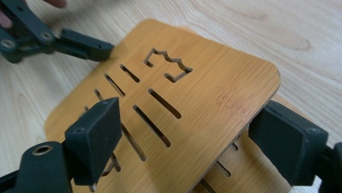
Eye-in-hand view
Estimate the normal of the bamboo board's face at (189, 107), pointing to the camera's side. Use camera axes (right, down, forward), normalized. [-0.41, -0.41, -0.81]
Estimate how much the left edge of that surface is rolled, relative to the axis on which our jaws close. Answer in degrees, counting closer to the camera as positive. -25
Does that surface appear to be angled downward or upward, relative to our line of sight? Up.
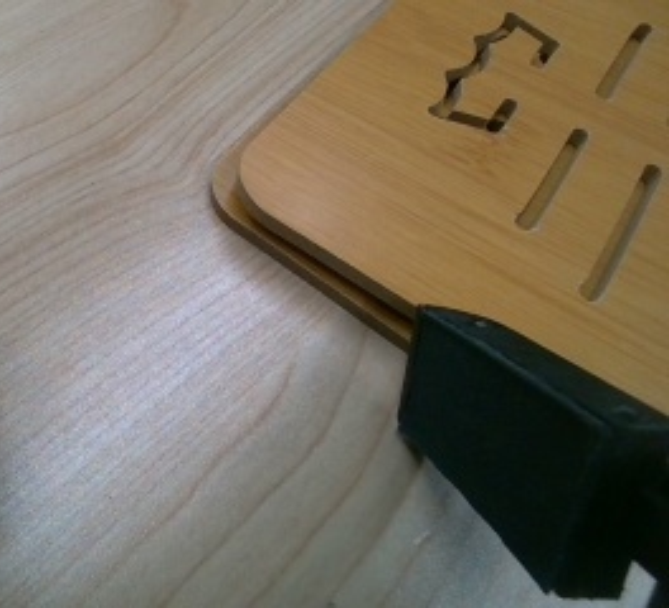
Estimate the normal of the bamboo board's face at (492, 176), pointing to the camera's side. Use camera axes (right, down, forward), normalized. [0.31, -0.46, -0.83]
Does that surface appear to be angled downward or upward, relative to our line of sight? Up.
